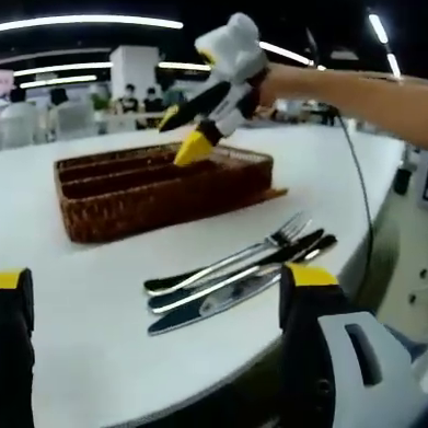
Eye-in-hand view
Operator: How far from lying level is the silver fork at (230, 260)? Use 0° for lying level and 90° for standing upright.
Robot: 0°.
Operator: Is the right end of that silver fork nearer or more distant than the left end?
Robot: More distant.
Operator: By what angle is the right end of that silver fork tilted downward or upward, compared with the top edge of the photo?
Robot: 24° up.
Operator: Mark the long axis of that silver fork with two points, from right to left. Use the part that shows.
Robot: (310, 219) and (146, 291)
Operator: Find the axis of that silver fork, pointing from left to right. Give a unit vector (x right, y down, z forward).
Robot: x=0.81, y=-0.23, z=0.54
